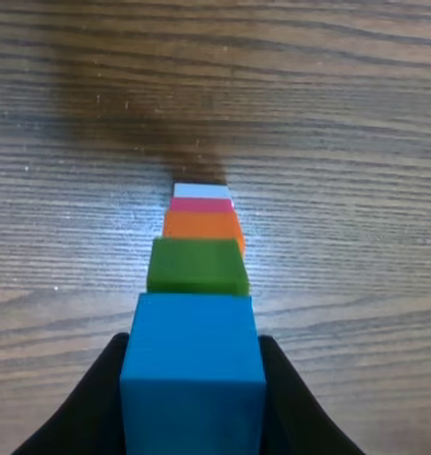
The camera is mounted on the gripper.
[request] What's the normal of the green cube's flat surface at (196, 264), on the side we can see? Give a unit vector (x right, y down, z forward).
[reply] [0.00, -0.89, -0.46]
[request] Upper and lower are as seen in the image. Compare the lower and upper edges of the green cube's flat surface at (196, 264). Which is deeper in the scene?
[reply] upper
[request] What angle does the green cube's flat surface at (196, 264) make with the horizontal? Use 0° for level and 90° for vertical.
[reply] 83 degrees
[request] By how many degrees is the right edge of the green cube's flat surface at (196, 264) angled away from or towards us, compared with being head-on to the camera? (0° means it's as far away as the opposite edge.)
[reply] 2 degrees towards
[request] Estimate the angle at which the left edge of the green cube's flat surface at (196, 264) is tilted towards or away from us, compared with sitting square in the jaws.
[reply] 2 degrees away
